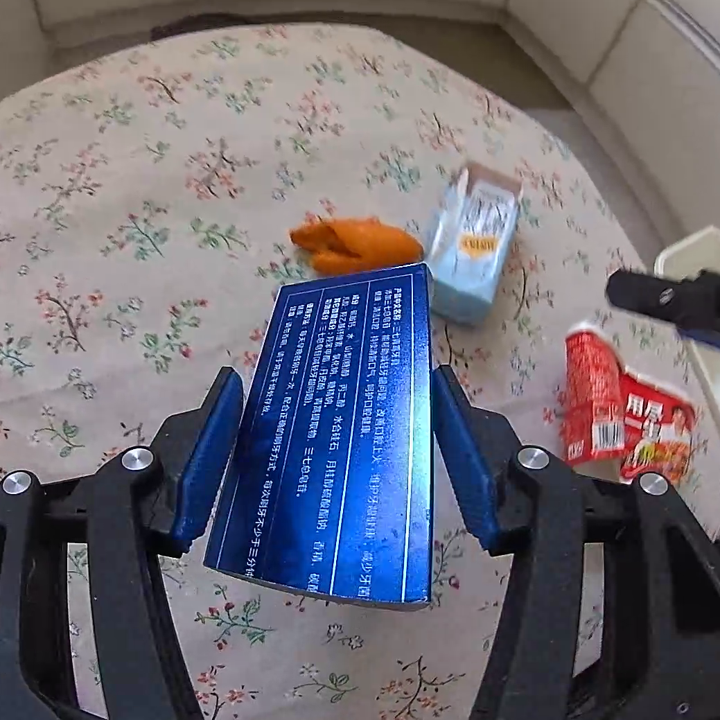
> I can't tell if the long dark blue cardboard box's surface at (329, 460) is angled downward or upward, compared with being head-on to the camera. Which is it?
Up
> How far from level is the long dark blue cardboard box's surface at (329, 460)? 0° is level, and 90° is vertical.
37°
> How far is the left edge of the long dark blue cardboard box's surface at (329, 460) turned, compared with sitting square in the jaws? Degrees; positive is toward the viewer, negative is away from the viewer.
-18
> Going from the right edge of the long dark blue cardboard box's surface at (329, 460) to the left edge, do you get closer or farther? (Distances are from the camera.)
Farther
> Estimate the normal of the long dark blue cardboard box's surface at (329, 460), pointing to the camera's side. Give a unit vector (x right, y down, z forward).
[-0.27, -0.66, -0.70]
